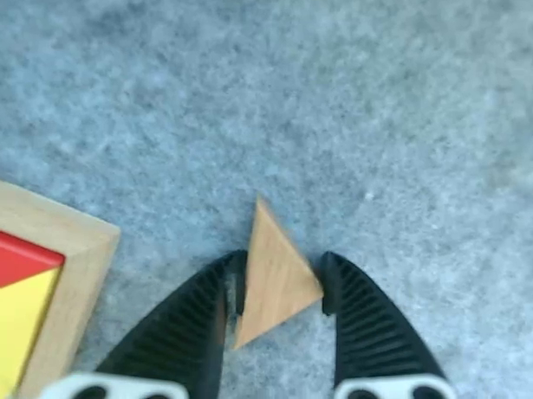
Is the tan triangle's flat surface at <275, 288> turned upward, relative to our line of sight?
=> No.
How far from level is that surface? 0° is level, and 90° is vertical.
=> 10 degrees.
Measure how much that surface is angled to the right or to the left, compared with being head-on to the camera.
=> 7 degrees to the left.
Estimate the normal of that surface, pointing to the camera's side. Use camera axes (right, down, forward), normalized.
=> [-0.14, 0.16, -0.98]
